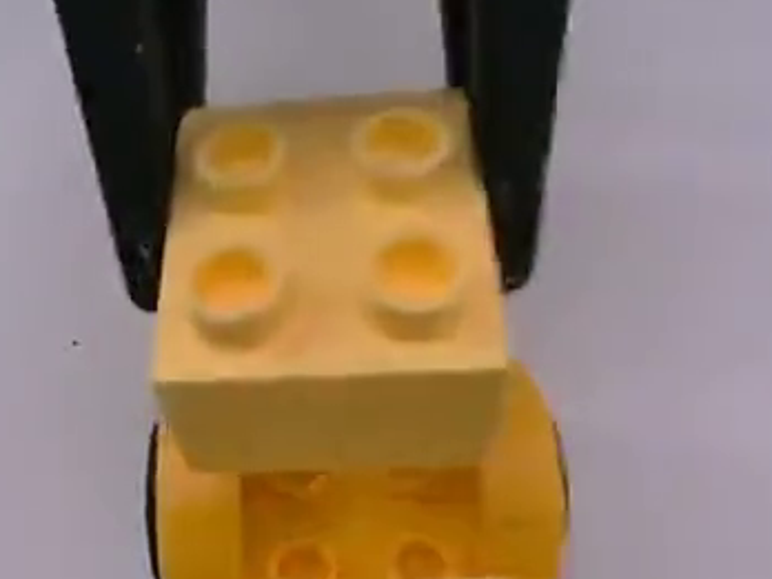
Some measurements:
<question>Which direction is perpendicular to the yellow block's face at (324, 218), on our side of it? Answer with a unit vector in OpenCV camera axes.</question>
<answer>[0.02, -0.56, -0.83]</answer>
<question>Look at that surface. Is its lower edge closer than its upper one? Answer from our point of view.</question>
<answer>Yes.</answer>
